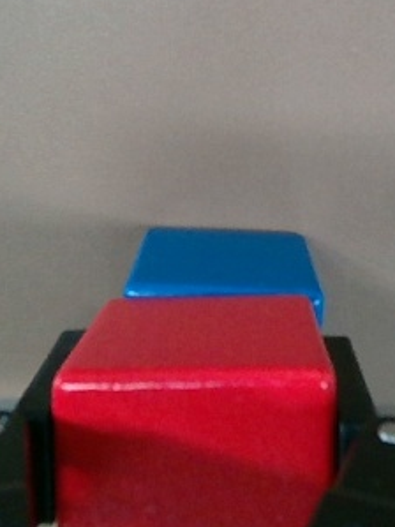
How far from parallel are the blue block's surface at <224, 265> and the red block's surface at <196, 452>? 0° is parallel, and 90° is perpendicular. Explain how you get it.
Normal (right, down, forward): [0.03, -0.92, -0.38]
Other normal: [-0.02, 0.26, -0.96]
Result: 83°
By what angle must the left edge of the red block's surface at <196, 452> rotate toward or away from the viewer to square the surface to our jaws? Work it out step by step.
Normal (right, down, forward): [-0.02, 0.26, -0.96]
Line between the fingertips: [1.00, -0.01, -0.08]
Result: turn it away from the viewer by 3°
